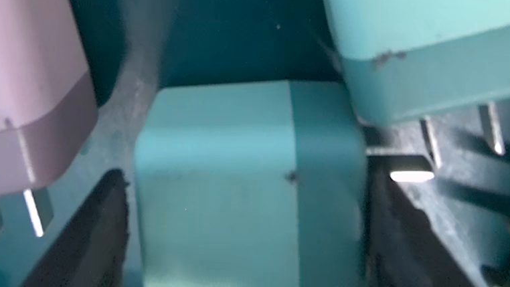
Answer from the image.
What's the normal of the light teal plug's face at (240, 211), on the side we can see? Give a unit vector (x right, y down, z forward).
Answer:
x=-0.04, y=0.49, z=-0.87
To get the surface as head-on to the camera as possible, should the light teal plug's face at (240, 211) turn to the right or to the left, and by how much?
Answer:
turn it 5° right
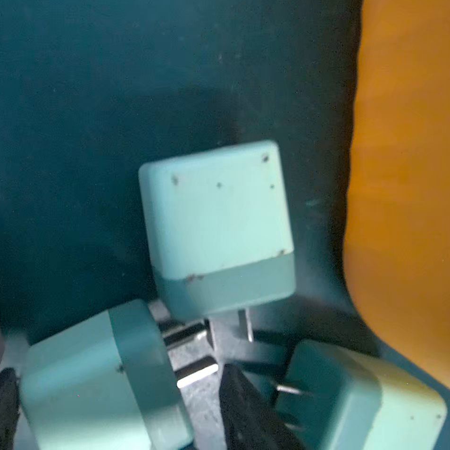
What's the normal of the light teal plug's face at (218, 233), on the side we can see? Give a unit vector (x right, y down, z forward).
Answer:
x=0.40, y=0.21, z=-0.89
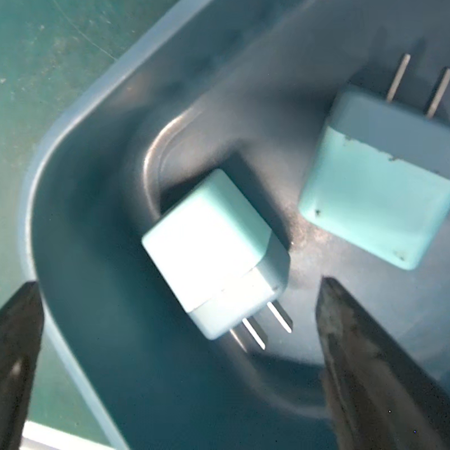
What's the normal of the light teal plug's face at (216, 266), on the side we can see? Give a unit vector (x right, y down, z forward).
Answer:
x=-0.13, y=0.32, z=-0.94
